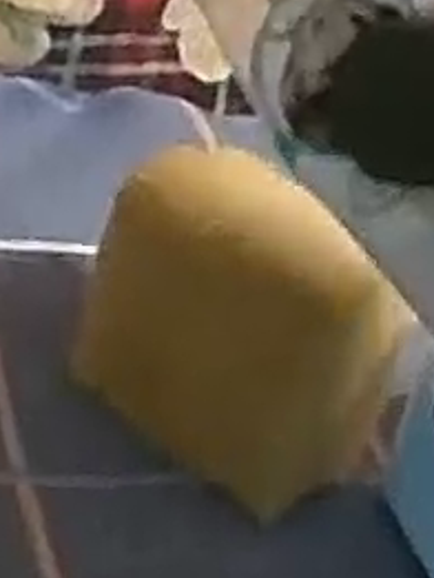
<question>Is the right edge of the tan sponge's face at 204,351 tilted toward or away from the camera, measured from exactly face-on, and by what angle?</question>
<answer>39 degrees toward</answer>
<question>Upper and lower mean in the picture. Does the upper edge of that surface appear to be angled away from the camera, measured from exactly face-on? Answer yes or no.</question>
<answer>No</answer>
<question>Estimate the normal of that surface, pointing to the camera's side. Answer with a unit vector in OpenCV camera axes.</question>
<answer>[-0.59, 0.28, -0.76]</answer>
